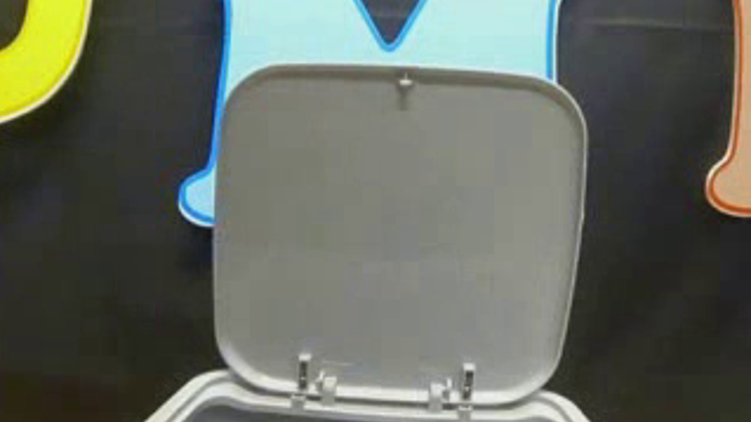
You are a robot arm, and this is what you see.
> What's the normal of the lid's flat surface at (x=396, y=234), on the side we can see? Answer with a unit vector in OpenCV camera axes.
[-0.01, 0.21, -0.98]
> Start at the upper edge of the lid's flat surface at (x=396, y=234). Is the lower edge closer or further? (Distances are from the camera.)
Further.
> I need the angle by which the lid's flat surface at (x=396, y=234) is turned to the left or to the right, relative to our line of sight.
To the right by 1 degree.
